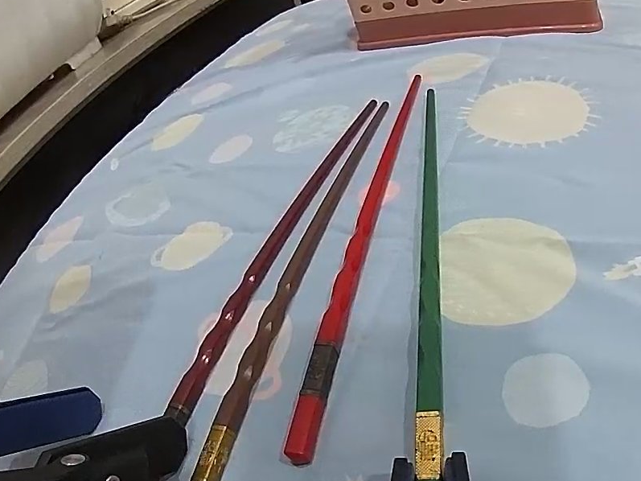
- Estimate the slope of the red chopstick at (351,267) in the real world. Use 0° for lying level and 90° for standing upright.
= 1 degree.
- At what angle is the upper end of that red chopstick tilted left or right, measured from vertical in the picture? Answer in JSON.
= {"direction": "right", "degrees": 18}
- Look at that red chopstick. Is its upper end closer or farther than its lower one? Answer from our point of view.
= Farther.
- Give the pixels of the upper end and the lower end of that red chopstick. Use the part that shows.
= (418,75) and (295,464)
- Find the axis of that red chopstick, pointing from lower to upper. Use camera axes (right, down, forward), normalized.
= (0.26, -0.68, 0.68)
